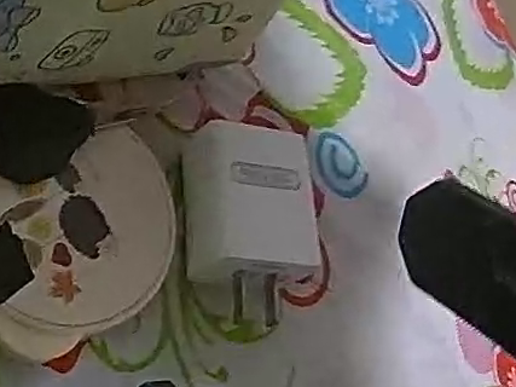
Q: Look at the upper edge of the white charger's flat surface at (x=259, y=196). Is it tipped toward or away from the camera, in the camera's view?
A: Away from the camera
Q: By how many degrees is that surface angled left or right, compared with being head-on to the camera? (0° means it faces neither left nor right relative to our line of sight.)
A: Right by 35 deg
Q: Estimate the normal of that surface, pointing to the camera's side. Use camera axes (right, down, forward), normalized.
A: [0.53, -0.36, -0.77]
